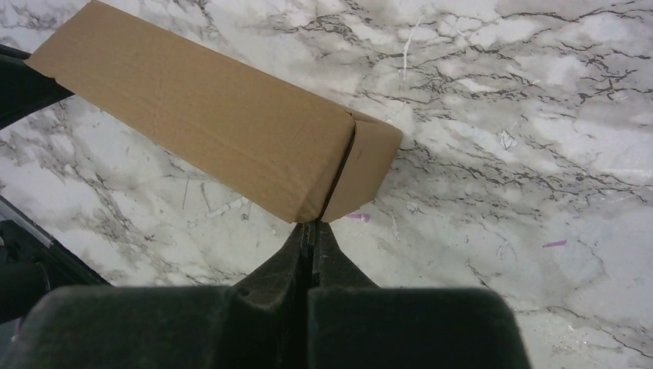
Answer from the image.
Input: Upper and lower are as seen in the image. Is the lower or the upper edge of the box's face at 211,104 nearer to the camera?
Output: lower
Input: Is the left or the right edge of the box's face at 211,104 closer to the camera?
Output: right
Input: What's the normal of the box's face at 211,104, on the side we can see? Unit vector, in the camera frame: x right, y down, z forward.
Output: [-0.21, -0.27, -0.94]
